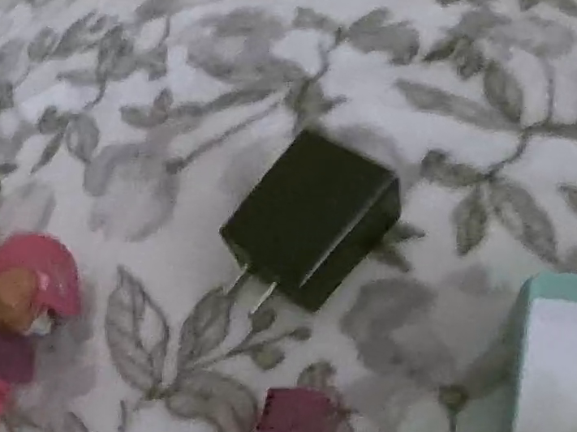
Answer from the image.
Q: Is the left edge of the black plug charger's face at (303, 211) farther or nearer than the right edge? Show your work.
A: Normal (right, down, forward): x=-0.24, y=-0.50, z=-0.83
Result: farther
